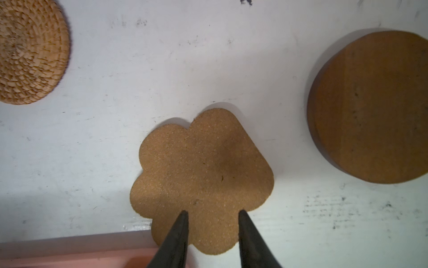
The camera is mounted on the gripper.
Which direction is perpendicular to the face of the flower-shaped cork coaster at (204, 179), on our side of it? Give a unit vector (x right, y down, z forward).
[-0.06, 0.05, -1.00]

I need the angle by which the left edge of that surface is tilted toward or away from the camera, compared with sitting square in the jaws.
3 deg away from the camera

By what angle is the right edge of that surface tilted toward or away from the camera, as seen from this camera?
7 deg toward the camera

